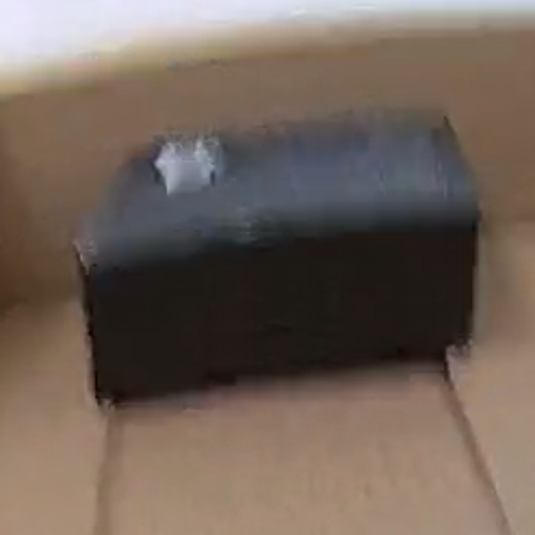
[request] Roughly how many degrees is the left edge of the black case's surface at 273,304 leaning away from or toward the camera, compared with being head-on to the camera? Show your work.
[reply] Normal (right, down, forward): (0.01, 0.30, -0.95)
Result: toward by 1 degree
